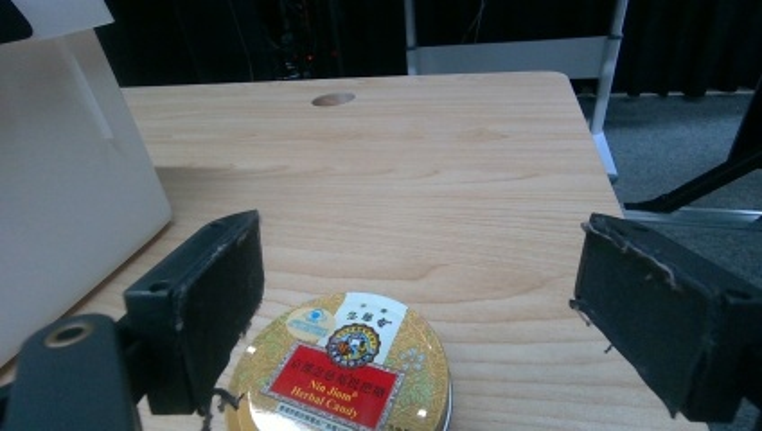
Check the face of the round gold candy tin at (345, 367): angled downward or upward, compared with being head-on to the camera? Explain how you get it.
Normal (right, down, forward): x=-0.10, y=-0.82, z=-0.57
Result: Upward.

